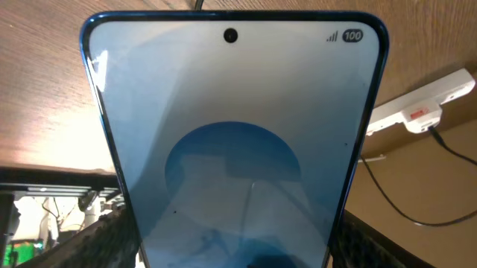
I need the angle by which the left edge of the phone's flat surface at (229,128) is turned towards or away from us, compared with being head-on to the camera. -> 4° away
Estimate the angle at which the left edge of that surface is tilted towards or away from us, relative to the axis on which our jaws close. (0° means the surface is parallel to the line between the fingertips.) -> 1° away
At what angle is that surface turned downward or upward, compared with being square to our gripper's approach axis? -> 0°
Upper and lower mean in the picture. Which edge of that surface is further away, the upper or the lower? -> lower
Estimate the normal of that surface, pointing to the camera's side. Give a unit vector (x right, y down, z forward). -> (-0.03, 0.43, -0.90)
